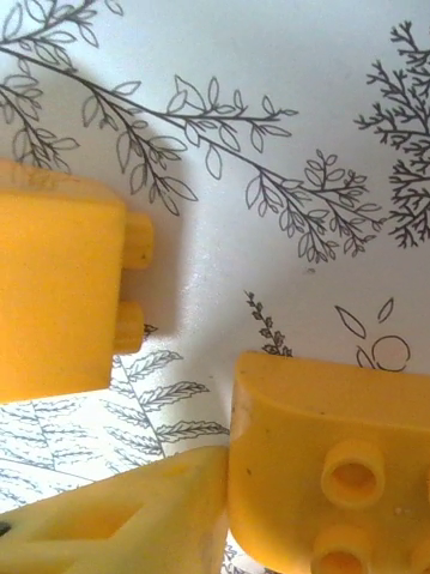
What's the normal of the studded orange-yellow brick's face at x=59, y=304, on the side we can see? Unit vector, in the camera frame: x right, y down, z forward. x=0.38, y=0.36, z=-0.85
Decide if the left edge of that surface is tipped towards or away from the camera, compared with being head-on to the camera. Towards
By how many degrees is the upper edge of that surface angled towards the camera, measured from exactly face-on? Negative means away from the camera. 23
